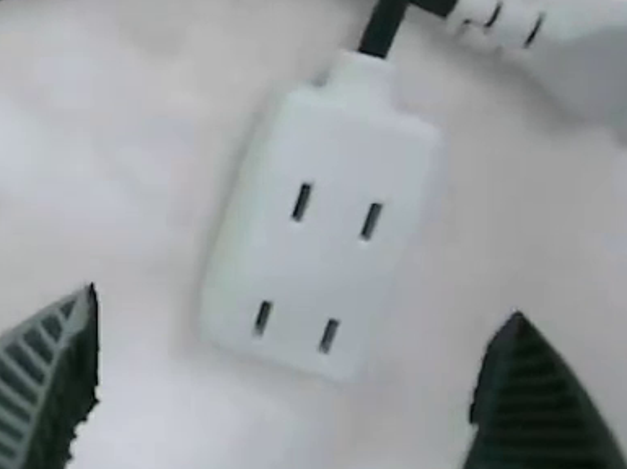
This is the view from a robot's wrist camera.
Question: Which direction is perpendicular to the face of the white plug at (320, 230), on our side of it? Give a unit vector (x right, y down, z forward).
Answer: x=0.13, y=0.32, z=-0.94

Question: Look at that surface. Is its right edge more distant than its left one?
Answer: yep

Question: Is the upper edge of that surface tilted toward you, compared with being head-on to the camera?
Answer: yep

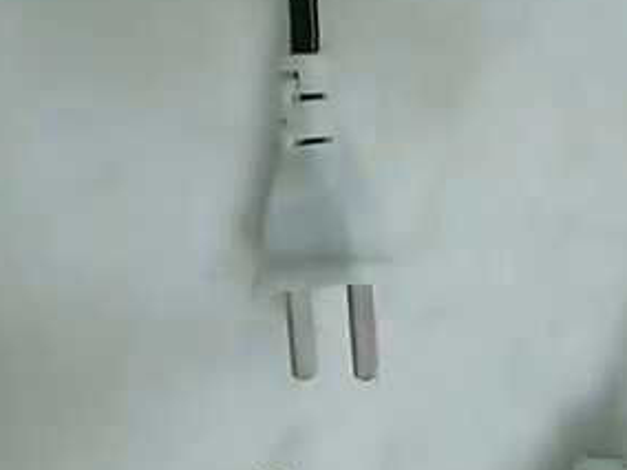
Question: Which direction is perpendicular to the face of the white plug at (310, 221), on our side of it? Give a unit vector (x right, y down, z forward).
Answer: x=-0.06, y=0.25, z=-0.97

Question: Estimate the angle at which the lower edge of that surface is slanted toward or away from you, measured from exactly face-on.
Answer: away from me by 14°

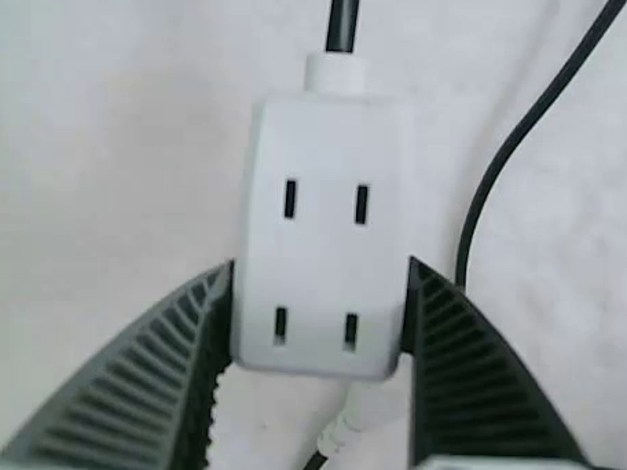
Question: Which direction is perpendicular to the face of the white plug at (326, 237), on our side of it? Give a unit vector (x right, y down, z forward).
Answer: x=-0.05, y=0.02, z=-1.00

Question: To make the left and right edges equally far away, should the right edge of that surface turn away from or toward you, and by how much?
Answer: turn it away from me by 2°

